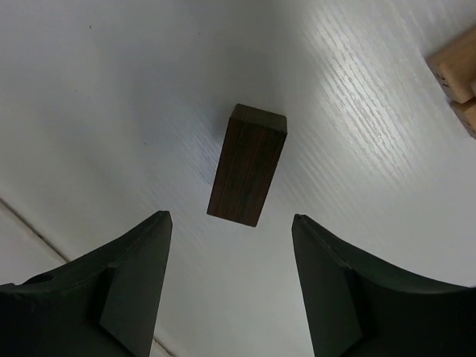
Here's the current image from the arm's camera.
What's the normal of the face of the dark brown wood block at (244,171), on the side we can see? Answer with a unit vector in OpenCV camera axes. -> [-0.09, 0.47, -0.88]
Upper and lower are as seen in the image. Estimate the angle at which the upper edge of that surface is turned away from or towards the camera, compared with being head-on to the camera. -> 27 deg towards the camera
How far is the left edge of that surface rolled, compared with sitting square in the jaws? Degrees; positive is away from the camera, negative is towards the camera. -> 6
